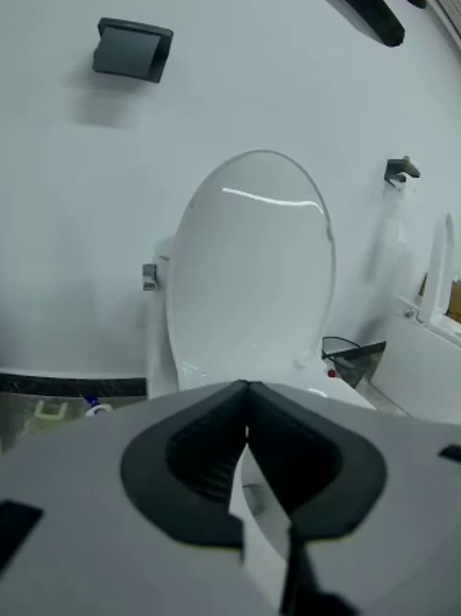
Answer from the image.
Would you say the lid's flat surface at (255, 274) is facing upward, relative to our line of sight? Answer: no
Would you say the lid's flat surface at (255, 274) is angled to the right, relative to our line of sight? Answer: yes
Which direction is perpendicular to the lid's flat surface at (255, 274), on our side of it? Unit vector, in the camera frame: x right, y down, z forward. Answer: (0.37, 0.27, -0.89)
